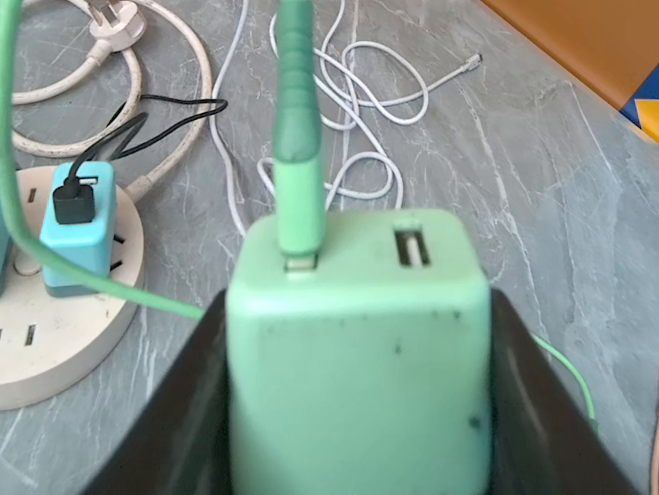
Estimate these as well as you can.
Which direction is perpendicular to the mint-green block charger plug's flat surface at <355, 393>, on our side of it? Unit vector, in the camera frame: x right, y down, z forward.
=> [-0.01, 0.49, -0.87]
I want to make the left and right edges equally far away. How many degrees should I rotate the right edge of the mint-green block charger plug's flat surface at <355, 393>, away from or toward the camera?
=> Turn it toward the camera by 3°.
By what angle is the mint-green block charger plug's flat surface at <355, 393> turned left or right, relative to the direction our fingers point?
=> Right by 2°.
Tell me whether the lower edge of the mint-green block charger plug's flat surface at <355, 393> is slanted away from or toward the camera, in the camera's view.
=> Away from the camera.
